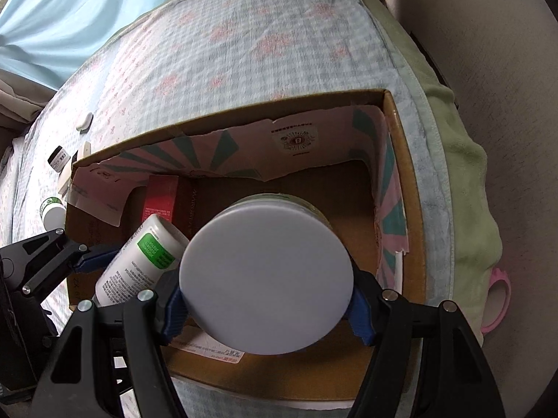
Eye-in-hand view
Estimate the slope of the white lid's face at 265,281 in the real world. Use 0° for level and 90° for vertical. 21°
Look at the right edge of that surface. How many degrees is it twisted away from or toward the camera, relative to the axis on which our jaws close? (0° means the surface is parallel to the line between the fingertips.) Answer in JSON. {"direction": "toward", "degrees": 4}
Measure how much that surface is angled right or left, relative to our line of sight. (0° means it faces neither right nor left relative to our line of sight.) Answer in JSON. {"direction": "left", "degrees": 4}
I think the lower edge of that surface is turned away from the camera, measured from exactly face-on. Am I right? Yes
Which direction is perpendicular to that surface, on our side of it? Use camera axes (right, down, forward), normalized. x=-0.01, y=0.15, z=-0.99
